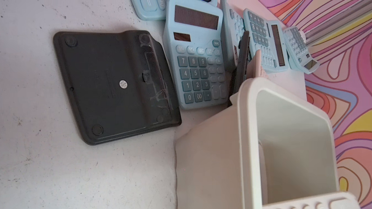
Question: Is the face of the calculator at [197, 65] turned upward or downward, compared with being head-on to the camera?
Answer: up

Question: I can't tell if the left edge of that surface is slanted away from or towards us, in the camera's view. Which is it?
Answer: towards

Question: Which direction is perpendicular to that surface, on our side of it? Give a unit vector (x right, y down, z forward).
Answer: x=0.63, y=-0.20, z=-0.75

